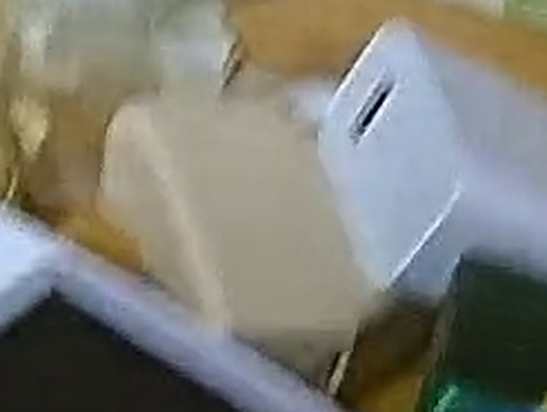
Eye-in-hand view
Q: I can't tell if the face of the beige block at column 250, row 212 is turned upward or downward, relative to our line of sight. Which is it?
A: Up.
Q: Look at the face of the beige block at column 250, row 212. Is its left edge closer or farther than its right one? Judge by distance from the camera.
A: Closer.
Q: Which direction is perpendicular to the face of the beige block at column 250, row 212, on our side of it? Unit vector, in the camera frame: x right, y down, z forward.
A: x=0.19, y=-0.73, z=-0.65
